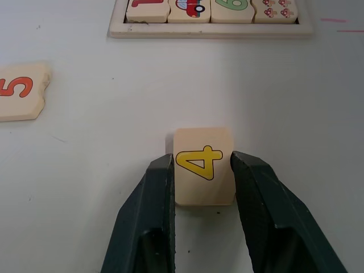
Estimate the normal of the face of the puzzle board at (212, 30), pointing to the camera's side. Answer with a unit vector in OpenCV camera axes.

x=-0.01, y=-0.30, z=-0.95

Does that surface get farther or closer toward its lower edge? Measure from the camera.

Closer

